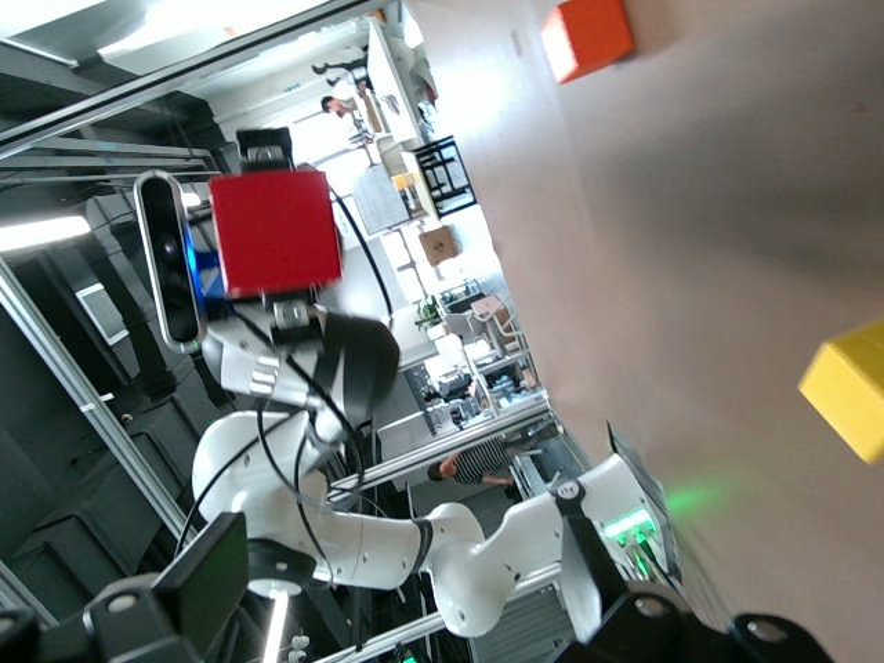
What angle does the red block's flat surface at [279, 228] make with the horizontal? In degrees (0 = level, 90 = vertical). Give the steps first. Normal (right, down, forward): [0.24, 0.19, -0.95]
Up: [-0.93, 0.37, -0.01]
Result: 82 deg
